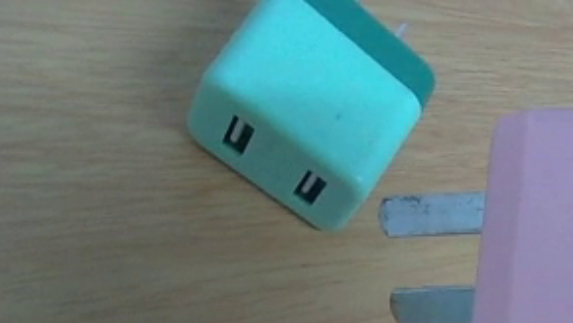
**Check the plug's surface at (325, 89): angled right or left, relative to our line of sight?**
right

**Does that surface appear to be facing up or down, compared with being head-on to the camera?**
up

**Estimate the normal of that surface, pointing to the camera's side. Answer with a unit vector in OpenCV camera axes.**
(0.29, -0.47, -0.83)

